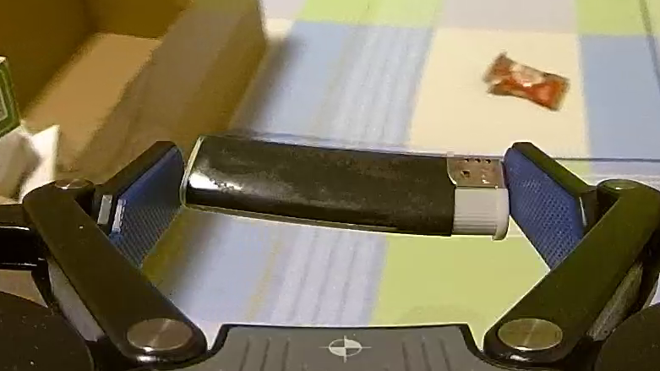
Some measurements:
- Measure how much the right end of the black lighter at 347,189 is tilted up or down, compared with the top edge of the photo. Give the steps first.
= Ends: right 511,200; left 183,170
Result: 5° down
